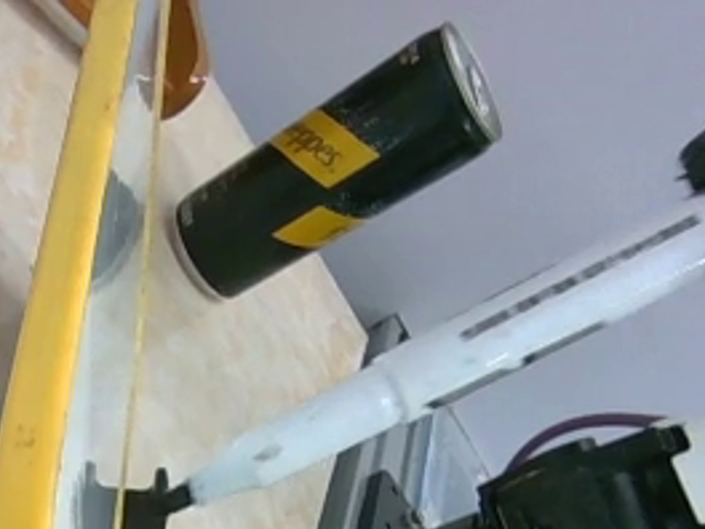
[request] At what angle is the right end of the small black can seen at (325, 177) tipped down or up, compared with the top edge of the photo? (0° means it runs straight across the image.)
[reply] 33° up
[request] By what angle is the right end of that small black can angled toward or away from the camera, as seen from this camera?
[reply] 16° toward the camera
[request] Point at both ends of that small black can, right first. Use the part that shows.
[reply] (483, 76) and (186, 266)
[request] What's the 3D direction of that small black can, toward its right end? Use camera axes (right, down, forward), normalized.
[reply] (0.85, -0.45, -0.27)
